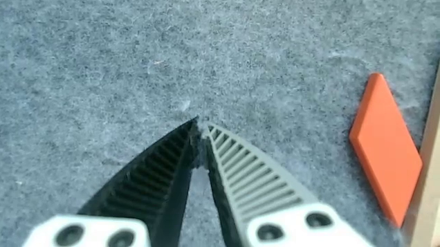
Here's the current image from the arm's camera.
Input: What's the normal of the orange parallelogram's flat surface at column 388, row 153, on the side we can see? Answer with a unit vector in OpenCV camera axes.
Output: [0.05, 0.08, -1.00]
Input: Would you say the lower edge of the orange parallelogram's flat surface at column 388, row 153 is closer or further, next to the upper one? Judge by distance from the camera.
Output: Further
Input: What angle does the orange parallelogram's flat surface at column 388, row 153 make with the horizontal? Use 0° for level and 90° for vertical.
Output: 3°
